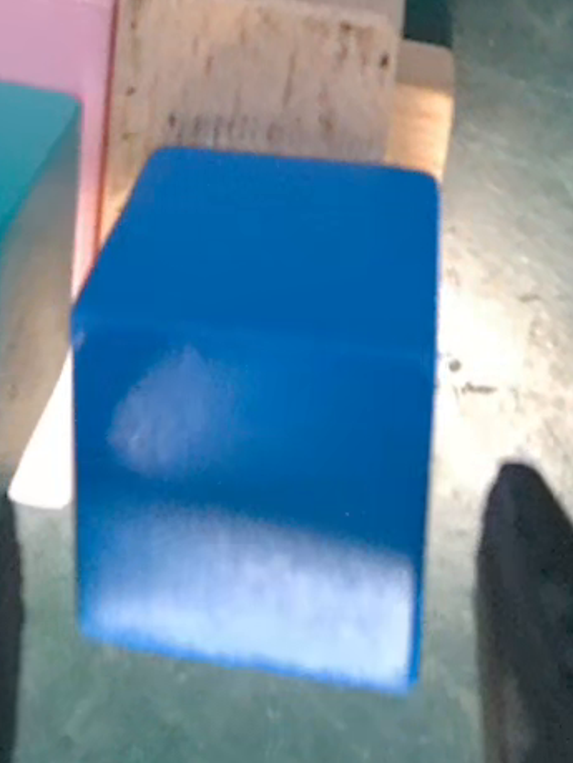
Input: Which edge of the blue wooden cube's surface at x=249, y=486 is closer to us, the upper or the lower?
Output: Upper.
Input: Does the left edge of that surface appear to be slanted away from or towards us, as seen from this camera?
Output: Away.
